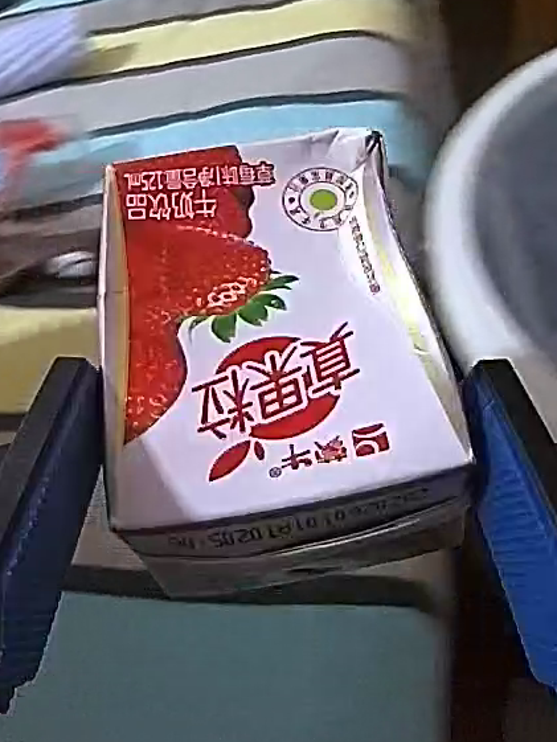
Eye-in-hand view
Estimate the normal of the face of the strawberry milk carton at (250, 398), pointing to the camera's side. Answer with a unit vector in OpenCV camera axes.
x=-0.10, y=-0.55, z=-0.83
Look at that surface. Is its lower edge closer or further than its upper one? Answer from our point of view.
Closer.
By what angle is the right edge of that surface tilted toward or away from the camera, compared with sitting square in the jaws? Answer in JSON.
{"direction": "toward", "degrees": 7}
